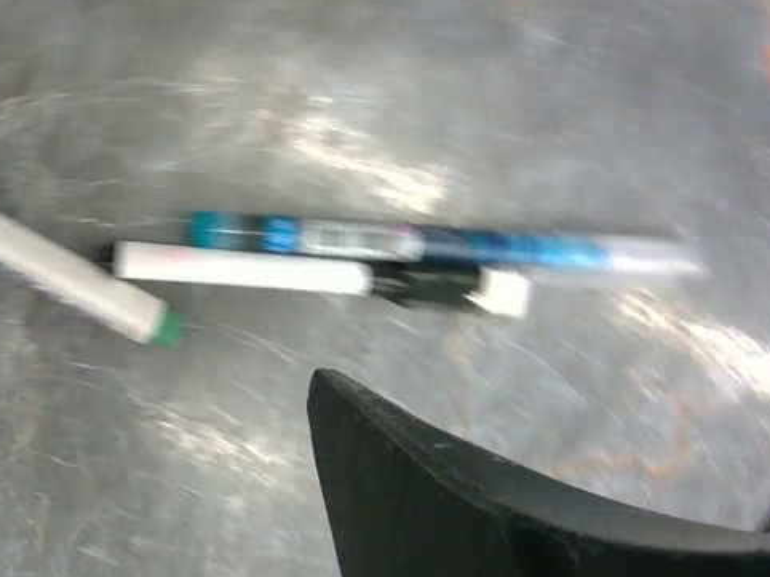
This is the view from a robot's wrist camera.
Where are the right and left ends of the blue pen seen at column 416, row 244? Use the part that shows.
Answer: column 706, row 262 and column 189, row 230
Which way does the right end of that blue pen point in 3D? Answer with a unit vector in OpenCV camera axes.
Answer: x=0.91, y=0.06, z=0.40
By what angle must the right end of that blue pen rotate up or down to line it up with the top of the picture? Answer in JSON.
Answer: {"turn": "up", "degrees": 4}
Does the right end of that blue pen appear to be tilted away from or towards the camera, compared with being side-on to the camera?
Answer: Away
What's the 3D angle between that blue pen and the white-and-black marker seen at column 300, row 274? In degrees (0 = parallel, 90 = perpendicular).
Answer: 2 deg
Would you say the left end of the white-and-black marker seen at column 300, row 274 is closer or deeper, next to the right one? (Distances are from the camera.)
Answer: Closer
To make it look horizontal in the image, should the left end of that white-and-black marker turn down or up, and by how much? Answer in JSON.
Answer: {"turn": "down", "degrees": 5}
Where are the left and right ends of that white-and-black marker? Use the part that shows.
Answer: column 100, row 256 and column 529, row 295
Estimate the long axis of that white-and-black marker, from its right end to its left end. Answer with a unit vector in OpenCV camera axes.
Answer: x=-0.92, y=-0.09, z=-0.39
